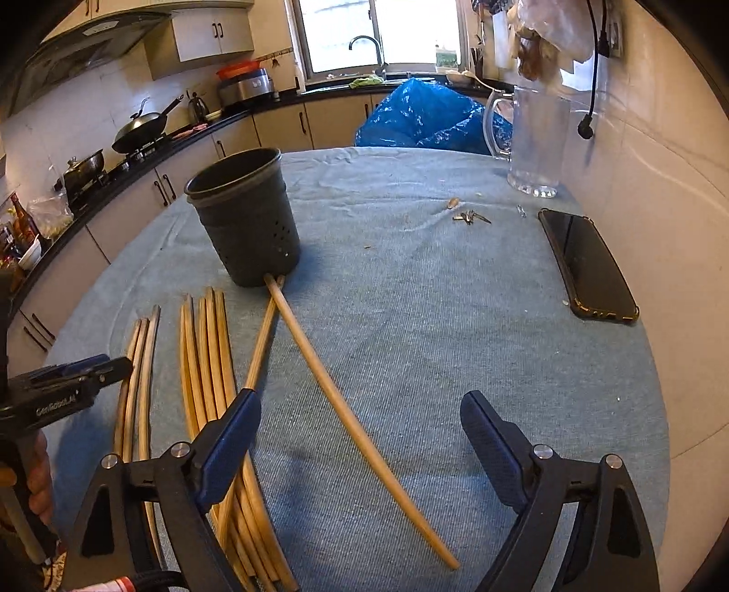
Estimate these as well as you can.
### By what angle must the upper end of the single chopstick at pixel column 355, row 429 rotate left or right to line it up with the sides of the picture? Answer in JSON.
{"turn": "right", "degrees": 33}

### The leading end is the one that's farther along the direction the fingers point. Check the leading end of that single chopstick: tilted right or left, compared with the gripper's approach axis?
Left

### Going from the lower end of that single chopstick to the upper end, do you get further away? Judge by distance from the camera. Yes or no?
Yes

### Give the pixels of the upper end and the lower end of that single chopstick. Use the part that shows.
column 266, row 275 and column 456, row 569

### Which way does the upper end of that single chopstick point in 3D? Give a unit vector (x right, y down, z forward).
x=-0.52, y=-0.60, z=0.60

